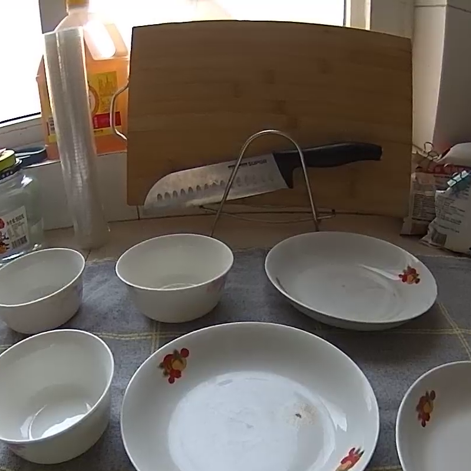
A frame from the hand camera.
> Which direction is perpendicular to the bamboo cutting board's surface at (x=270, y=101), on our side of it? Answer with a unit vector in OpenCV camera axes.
(-0.04, 0.07, -1.00)
